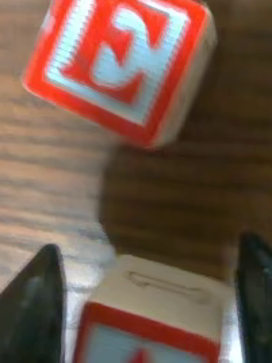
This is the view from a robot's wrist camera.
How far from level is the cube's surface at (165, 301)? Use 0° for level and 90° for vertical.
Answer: 90°
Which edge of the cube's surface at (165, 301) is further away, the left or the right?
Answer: right
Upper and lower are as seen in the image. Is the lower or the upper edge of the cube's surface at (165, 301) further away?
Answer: upper
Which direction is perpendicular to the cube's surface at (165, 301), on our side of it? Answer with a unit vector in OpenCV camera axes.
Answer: (0.20, -0.96, -0.17)
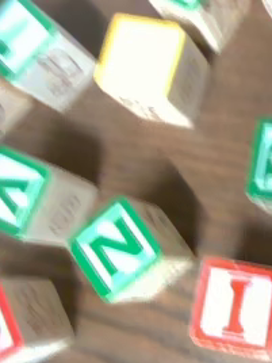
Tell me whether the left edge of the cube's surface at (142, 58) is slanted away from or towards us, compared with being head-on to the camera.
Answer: away
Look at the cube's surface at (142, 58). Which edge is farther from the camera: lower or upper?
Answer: upper
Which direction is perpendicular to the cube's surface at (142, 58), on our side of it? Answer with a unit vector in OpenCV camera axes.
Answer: (-0.49, -0.20, -0.85)
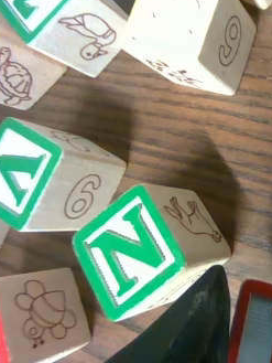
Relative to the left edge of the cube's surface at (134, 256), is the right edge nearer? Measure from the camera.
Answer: yes
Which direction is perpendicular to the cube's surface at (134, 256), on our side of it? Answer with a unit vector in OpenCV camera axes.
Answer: (-0.61, -0.13, -0.78)
